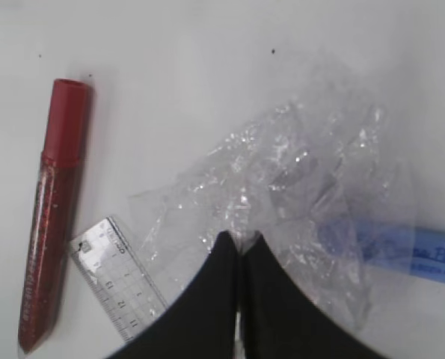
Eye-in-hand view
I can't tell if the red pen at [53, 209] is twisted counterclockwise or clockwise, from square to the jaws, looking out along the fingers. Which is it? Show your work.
Ends: upper [71, 80]; lower [33, 354]
Axis, lower to upper (right, down, forward): (0.26, -0.90, -0.34)
Fingers: (0.02, -0.45, 0.89)
Result: clockwise

